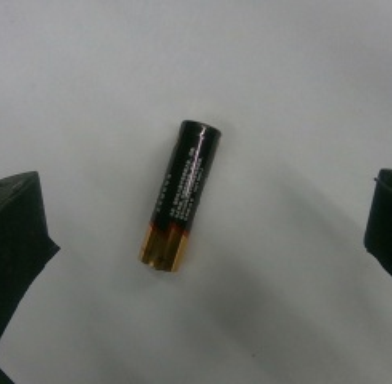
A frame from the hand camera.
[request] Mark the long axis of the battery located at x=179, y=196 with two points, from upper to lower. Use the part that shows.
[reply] x=203, y=123 and x=155, y=268
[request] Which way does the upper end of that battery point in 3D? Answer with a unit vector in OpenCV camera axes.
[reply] [0.31, -0.95, -0.04]
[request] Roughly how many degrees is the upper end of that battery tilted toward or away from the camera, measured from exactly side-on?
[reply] Toward by 4°.
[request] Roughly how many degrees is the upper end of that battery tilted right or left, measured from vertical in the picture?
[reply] Right by 18°.
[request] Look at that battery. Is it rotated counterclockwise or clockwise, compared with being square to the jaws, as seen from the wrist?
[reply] Clockwise.
